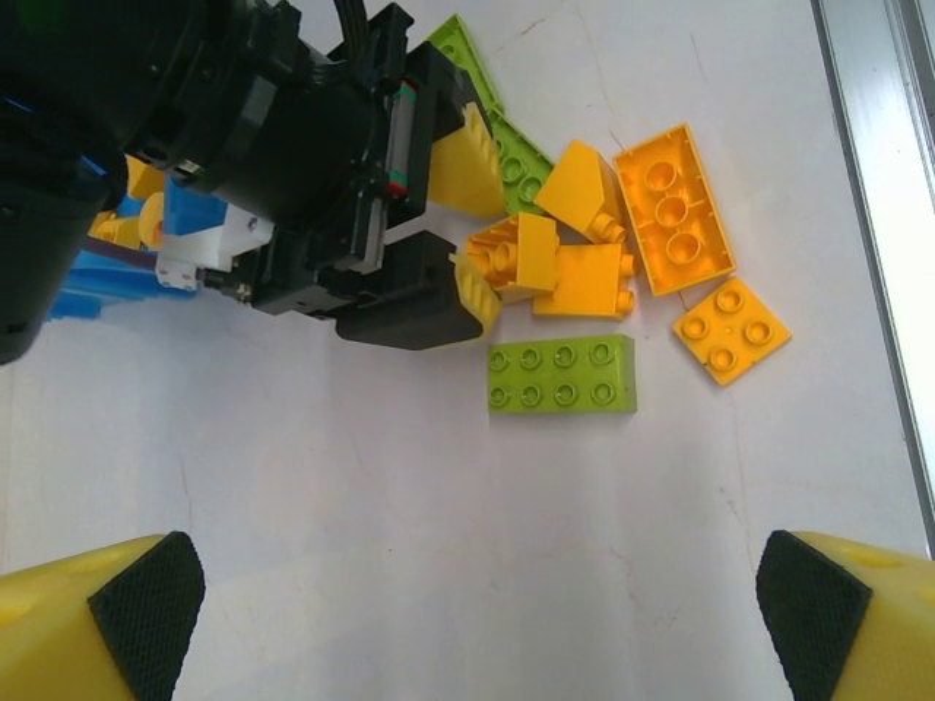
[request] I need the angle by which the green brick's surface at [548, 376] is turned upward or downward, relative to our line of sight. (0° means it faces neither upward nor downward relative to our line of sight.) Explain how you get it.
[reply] Normal (right, down, forward): x=-0.54, y=-0.06, z=-0.84
Result: 1° up.
